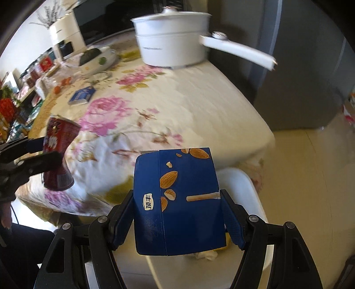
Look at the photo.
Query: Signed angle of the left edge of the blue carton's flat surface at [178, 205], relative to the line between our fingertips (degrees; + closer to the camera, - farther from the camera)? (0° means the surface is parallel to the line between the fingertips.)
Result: 0
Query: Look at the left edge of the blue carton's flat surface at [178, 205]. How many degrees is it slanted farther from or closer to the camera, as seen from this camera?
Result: 0°
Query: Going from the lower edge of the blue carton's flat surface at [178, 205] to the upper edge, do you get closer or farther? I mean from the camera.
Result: farther
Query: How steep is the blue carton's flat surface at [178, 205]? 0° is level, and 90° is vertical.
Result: 4°
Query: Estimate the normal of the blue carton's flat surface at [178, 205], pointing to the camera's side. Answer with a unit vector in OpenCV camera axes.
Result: (-0.01, -0.55, -0.83)
